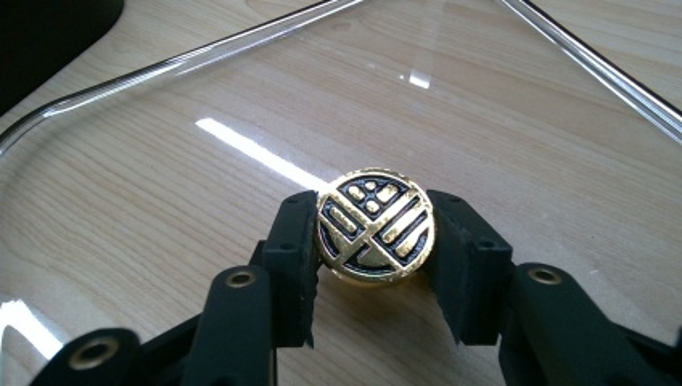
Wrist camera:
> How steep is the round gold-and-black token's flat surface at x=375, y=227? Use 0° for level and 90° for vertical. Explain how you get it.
Normal (right, down, forward): x=-0.11, y=-0.43, z=-0.90
Up: x=-0.09, y=-0.48, z=-0.87
Result: 3°
